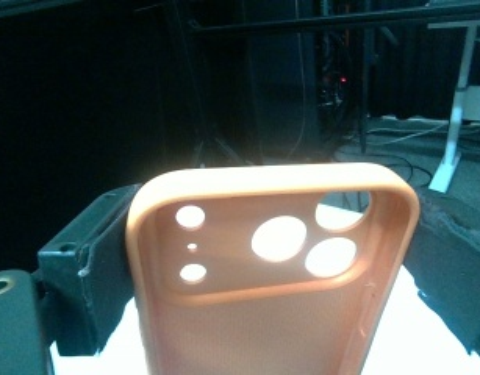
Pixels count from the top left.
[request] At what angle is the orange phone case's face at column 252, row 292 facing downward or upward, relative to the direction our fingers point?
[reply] 4° down.
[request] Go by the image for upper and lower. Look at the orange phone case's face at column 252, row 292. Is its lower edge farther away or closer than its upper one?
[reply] Farther away.
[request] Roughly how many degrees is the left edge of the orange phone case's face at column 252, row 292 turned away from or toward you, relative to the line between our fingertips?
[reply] 6° toward.
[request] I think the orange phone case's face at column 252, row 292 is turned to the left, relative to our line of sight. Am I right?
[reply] No.
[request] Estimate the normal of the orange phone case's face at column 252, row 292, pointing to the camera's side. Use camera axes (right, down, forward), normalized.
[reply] (0.12, 0.37, -0.92)
